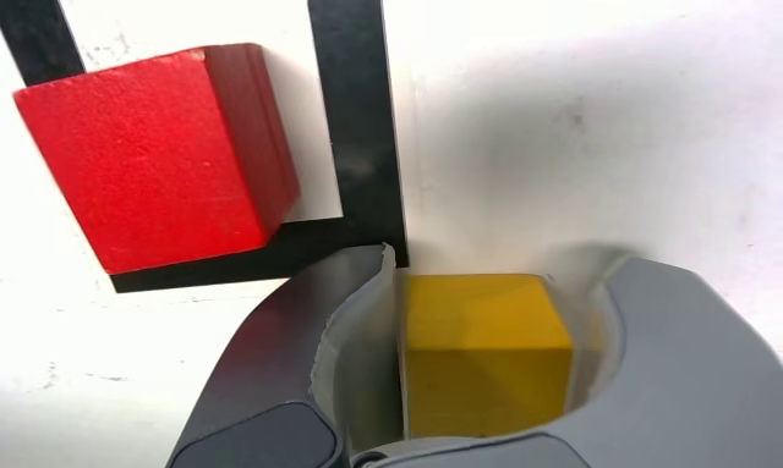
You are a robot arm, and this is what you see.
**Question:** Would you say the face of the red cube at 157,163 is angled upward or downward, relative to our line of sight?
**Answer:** down

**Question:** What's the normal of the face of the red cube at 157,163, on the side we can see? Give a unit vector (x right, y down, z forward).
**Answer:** x=-0.01, y=0.35, z=-0.94

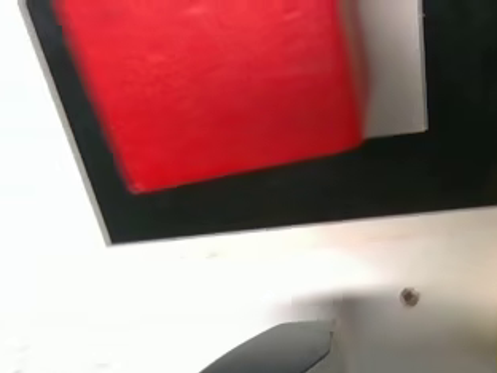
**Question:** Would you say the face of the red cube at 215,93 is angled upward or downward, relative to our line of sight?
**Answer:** down

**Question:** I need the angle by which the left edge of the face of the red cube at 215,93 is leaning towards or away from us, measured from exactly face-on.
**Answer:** 13 deg away

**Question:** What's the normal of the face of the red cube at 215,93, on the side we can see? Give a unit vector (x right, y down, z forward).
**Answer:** x=-0.19, y=0.33, z=-0.93

